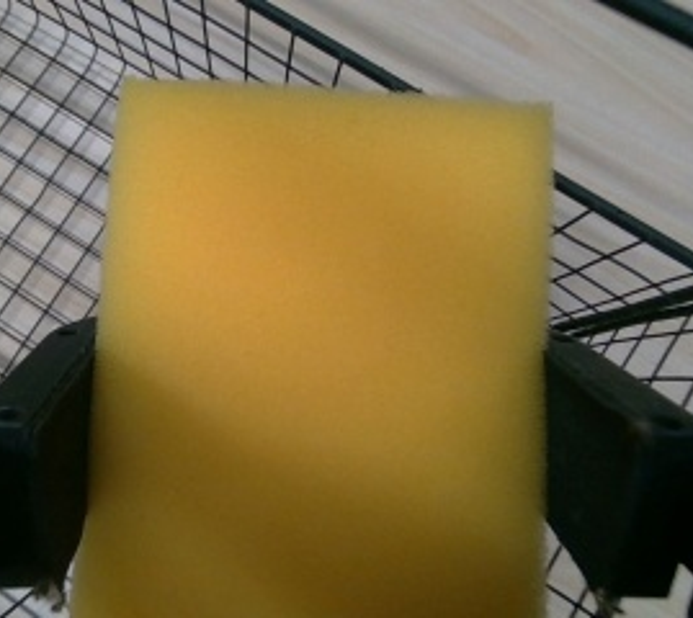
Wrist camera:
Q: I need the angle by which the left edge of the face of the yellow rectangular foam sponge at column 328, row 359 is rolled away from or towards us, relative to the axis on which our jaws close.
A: 0 deg
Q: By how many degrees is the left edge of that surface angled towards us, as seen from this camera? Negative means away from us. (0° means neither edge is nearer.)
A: 8
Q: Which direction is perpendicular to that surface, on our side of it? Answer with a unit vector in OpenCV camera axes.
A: (0.18, -0.06, -0.98)
